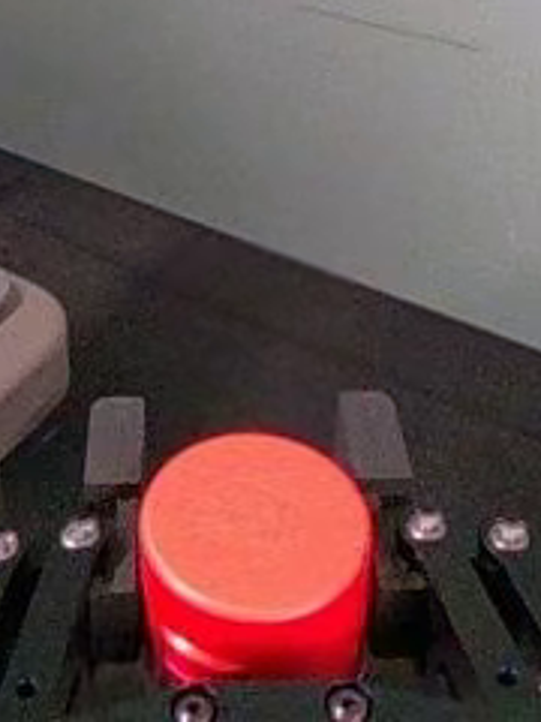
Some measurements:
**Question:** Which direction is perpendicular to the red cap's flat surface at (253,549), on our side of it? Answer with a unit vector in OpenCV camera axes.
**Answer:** (0.00, -0.76, -0.64)

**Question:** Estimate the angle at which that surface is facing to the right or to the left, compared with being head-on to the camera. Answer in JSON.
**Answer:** {"direction": "none", "degrees": 0}

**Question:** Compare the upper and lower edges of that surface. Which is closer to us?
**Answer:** lower

